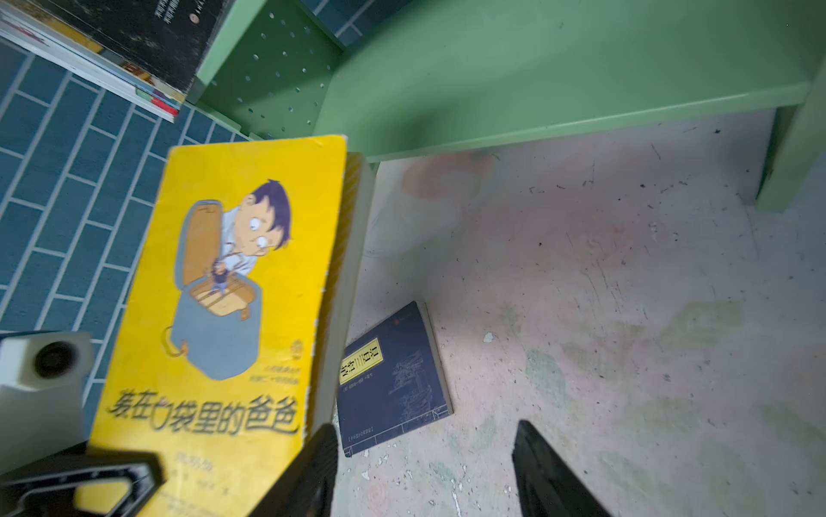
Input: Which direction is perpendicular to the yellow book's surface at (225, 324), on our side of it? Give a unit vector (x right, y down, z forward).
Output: [-0.23, -0.23, -0.95]
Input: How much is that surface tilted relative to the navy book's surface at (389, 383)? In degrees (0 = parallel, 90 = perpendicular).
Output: 26 degrees
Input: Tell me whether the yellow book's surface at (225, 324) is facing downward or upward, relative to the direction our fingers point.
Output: Upward
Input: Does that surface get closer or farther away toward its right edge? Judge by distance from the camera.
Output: Closer
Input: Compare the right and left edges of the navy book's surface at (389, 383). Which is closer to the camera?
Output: The right edge
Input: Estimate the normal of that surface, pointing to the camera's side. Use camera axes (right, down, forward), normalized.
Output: [-0.63, -0.25, -0.73]
